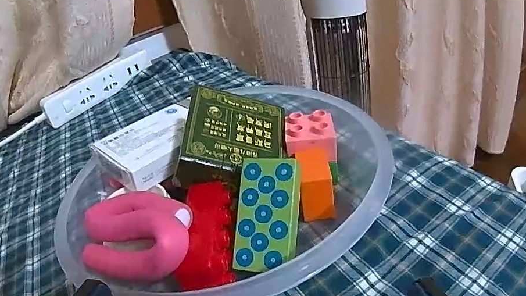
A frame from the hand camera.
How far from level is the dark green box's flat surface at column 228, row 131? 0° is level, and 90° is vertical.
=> 36 degrees
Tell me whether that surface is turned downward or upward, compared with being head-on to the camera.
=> upward
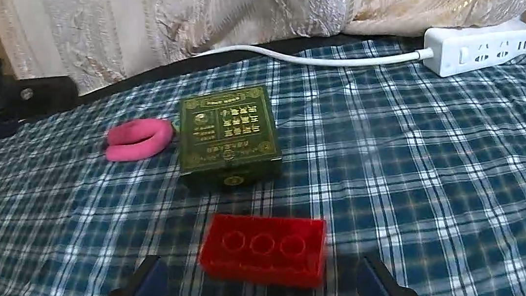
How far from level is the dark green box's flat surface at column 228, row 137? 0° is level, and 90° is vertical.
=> 18 degrees
